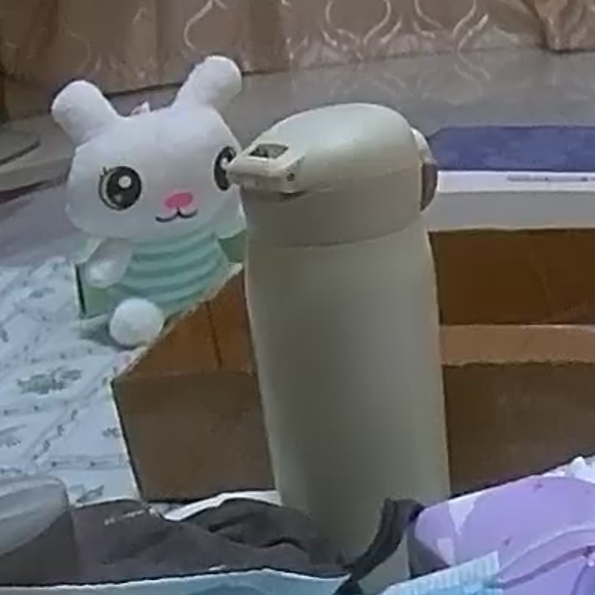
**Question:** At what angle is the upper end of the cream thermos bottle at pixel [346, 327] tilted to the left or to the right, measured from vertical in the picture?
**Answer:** 4 degrees left

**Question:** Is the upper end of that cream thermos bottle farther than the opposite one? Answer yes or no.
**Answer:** No

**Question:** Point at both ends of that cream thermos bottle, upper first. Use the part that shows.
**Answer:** [333, 105] and [365, 551]

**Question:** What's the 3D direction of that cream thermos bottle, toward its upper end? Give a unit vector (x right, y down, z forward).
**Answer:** x=-0.10, y=-0.96, z=-0.28

